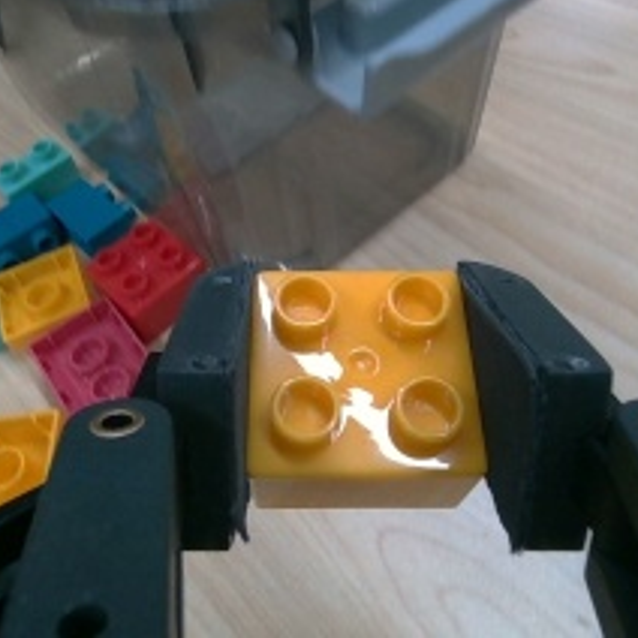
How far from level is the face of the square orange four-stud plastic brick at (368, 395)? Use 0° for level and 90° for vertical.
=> 10 degrees.
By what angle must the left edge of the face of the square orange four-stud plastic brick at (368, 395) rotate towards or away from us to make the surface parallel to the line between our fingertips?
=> Turn it 1 degree away from us.
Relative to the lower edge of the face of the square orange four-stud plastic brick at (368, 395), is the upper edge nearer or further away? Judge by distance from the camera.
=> Further away.
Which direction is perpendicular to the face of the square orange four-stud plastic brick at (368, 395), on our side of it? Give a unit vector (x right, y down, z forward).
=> [0.05, -0.46, -0.89]
